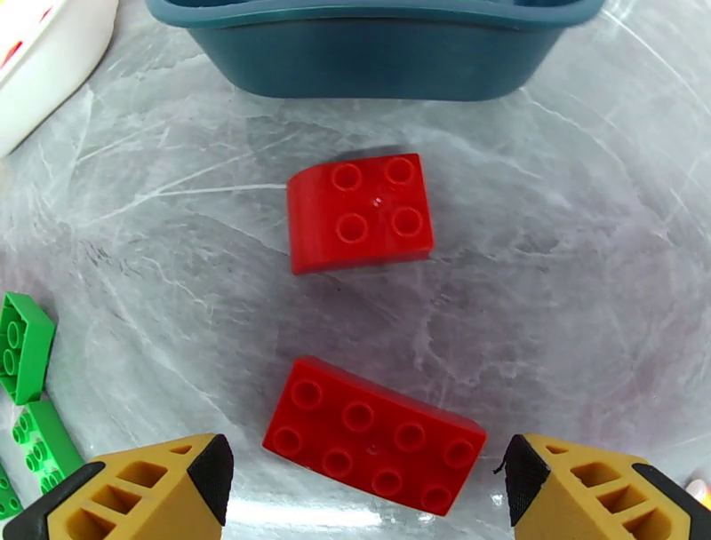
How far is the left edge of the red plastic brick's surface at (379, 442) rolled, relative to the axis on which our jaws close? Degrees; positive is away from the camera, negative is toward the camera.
2
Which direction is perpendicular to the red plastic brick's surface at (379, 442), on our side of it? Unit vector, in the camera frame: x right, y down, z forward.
x=-0.07, y=-0.18, z=-0.98
